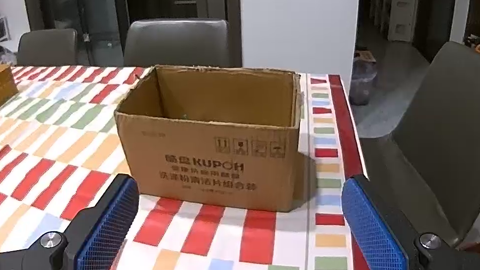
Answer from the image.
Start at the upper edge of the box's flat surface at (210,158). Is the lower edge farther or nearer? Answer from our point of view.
farther
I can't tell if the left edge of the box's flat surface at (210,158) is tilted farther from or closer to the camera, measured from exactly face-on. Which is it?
farther
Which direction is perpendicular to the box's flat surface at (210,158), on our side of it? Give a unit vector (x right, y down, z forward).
(-0.17, 0.61, -0.77)
